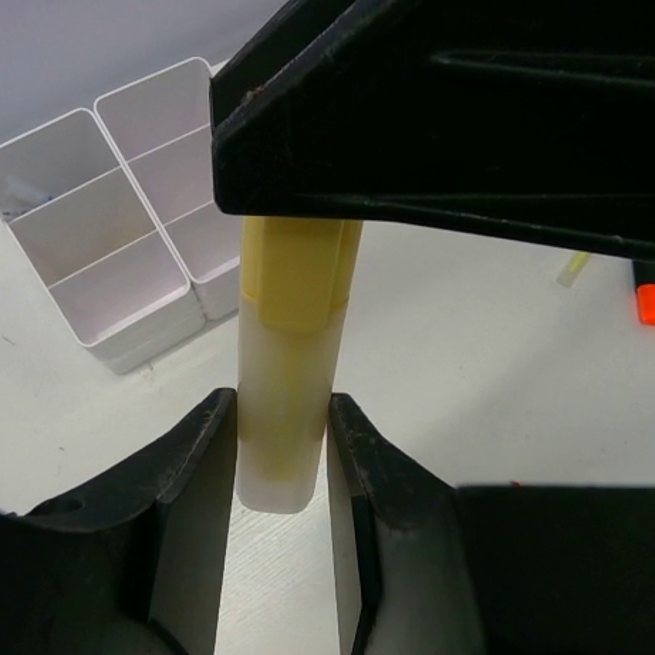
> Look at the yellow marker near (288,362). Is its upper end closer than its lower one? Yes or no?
Yes
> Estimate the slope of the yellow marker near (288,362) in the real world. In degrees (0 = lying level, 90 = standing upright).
60 degrees
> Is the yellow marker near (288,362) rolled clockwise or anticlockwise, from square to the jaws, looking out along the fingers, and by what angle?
Clockwise by 6 degrees
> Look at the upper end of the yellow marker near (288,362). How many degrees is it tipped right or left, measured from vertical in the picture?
Right by 6 degrees
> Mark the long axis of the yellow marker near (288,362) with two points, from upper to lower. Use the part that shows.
(304,216) and (271,512)
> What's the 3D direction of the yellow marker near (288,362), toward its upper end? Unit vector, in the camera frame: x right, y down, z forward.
(0.13, -0.80, -0.59)
